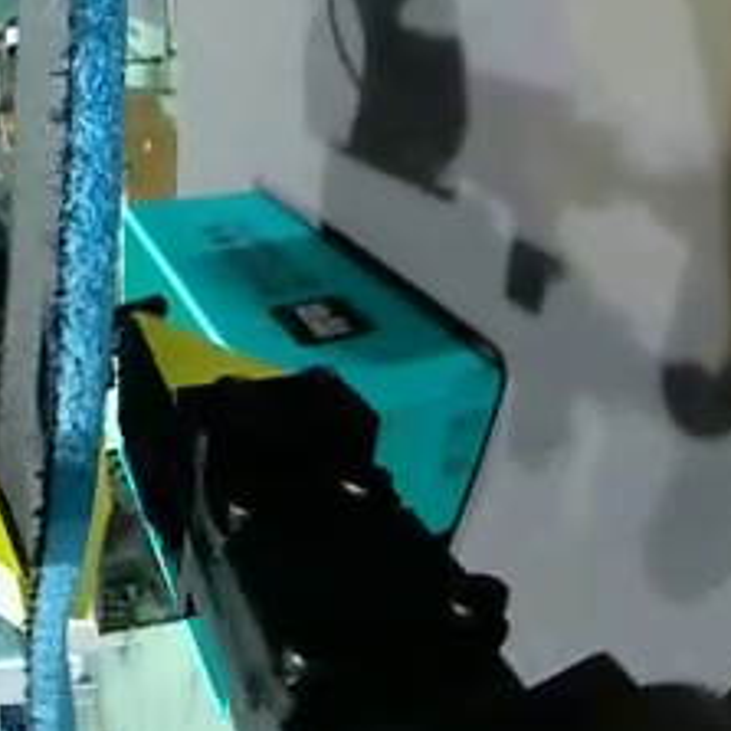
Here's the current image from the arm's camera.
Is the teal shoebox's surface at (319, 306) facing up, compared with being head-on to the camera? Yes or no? yes
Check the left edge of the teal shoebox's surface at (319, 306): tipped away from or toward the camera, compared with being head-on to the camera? toward
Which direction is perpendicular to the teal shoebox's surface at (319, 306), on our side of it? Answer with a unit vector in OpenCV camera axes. [0.11, -0.83, -0.54]
